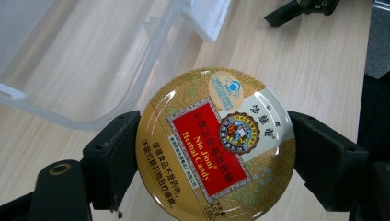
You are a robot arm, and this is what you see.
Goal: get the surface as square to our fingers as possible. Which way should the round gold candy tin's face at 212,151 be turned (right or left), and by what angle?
turn it right by 3 degrees

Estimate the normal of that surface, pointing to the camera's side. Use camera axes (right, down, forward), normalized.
(-0.04, -0.08, -1.00)

